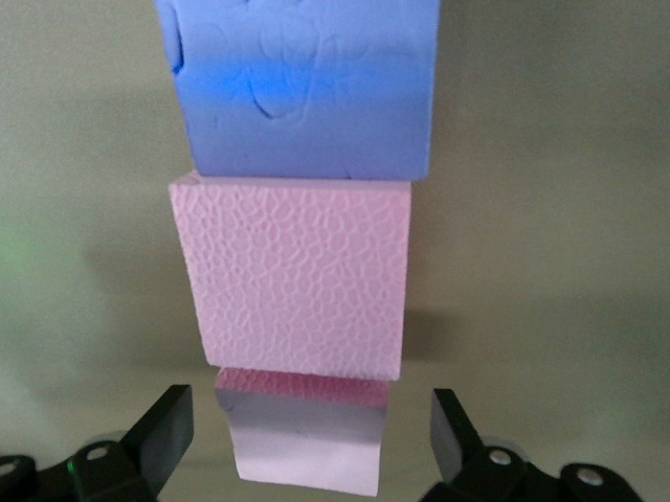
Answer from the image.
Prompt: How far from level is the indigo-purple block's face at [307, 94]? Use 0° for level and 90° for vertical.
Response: 1°

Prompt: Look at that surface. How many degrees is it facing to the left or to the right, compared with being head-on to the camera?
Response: 11° left

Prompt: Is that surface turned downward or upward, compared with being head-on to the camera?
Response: down

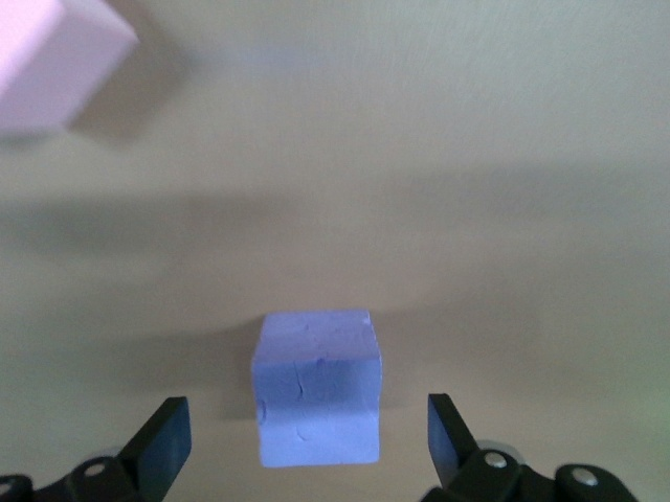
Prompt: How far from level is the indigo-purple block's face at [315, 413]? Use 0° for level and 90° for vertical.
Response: 6°

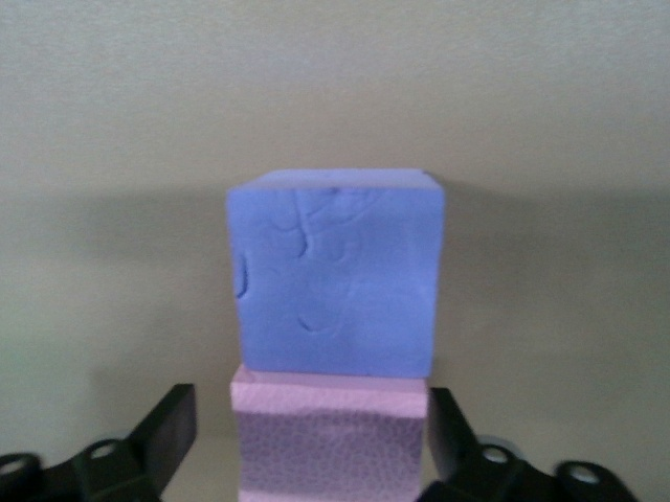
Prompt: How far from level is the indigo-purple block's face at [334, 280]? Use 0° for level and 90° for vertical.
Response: 2°

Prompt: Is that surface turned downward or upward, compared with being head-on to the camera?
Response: down

